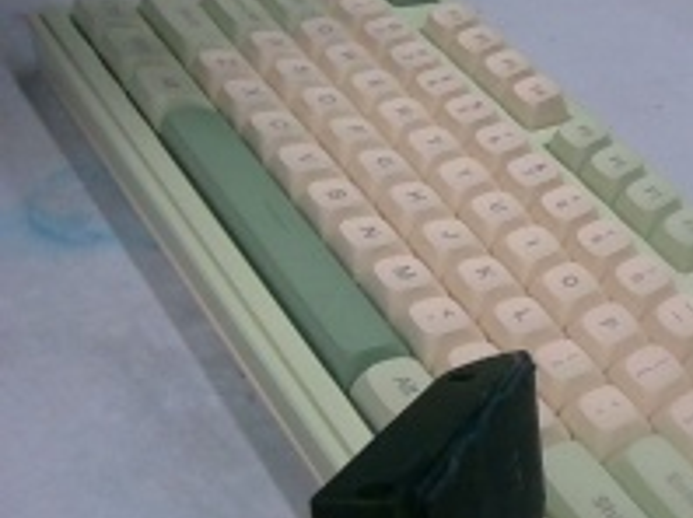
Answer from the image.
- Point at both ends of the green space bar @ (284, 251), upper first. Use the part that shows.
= (177, 109) and (376, 372)
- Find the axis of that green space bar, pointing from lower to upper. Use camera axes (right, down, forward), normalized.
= (-0.41, -0.57, 0.71)
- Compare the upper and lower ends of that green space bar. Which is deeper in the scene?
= Upper
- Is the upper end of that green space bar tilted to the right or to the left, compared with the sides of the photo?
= Left
